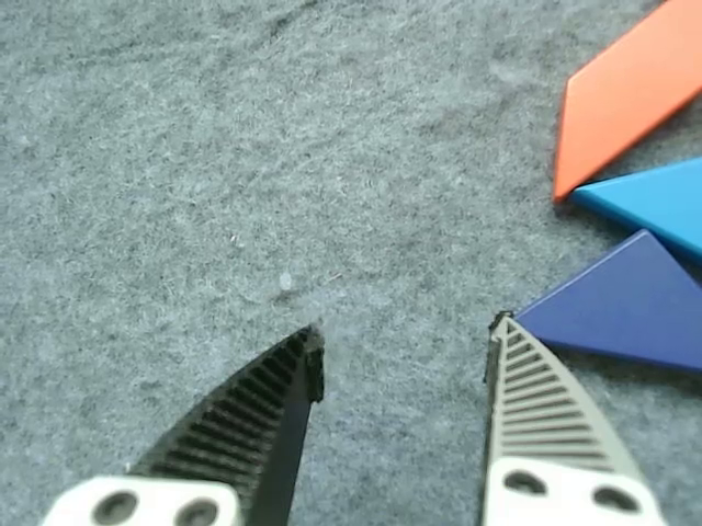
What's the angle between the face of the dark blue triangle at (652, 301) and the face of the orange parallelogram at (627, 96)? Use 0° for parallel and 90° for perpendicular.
7°.
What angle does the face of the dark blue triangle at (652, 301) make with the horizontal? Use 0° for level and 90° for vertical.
5°.
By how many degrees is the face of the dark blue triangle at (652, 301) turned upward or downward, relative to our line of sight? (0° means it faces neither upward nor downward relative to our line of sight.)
Up by 6°.
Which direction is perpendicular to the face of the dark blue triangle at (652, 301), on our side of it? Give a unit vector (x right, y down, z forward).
[-0.17, -0.16, -0.97]
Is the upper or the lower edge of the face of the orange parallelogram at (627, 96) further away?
Upper.
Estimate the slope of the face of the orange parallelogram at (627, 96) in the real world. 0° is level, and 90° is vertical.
3°.
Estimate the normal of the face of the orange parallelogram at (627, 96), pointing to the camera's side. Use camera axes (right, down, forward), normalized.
[-0.30, -0.17, -0.94]
